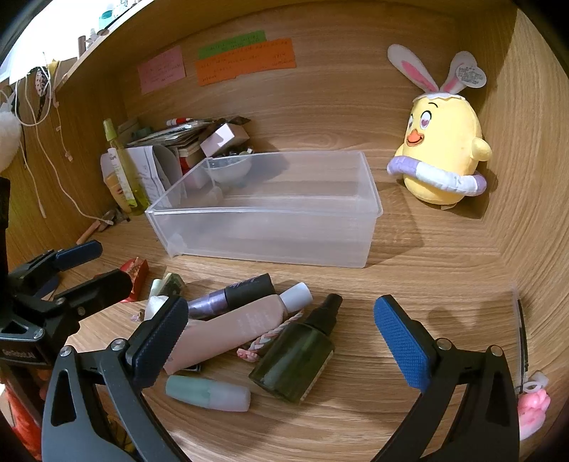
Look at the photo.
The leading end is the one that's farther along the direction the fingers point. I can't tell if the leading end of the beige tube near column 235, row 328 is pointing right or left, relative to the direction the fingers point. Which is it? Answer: Right
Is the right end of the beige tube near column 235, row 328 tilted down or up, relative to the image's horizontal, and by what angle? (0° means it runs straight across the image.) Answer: Up by 26°
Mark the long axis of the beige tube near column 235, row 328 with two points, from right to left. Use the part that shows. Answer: column 308, row 288 and column 160, row 361
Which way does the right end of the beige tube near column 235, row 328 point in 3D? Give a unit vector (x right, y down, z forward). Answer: (0.85, -0.40, 0.34)
